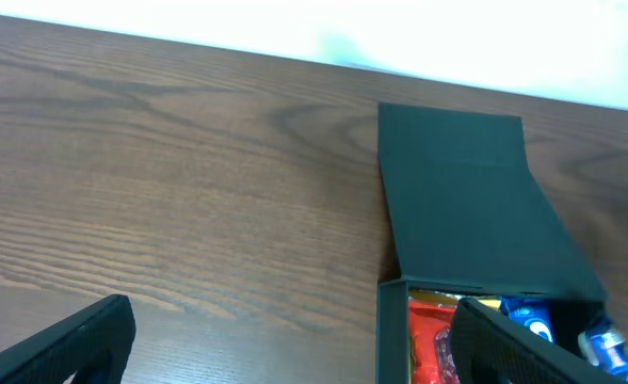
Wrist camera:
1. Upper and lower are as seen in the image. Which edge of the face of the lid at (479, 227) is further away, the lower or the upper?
The upper edge
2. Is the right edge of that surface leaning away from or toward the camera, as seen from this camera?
Away from the camera
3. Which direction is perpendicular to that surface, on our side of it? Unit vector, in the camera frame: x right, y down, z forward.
x=0.13, y=-0.68, z=-0.72
